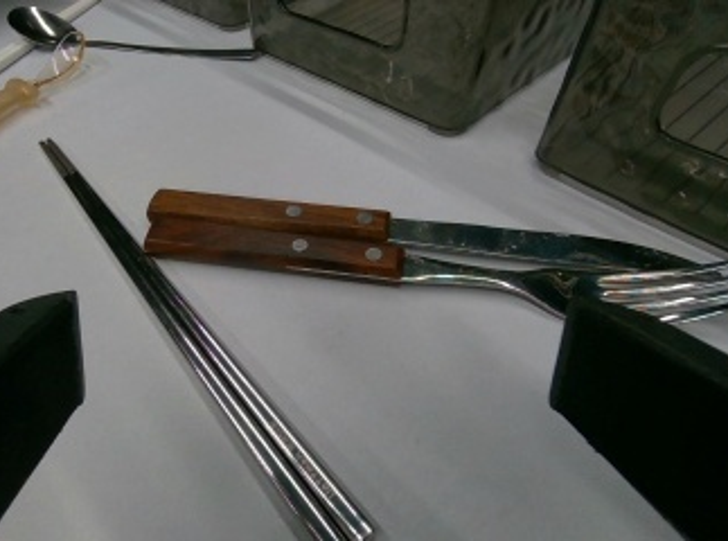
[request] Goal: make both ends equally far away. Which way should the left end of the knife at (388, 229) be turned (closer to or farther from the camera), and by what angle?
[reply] Turn it farther from the camera by 4 deg.
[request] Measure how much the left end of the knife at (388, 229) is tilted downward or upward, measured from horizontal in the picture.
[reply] Upward by 7 deg.
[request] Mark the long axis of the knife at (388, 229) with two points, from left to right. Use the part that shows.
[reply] (148, 200) and (692, 266)
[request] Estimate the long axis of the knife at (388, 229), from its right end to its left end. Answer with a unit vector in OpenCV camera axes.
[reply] x=-0.99, y=-0.14, z=-0.02
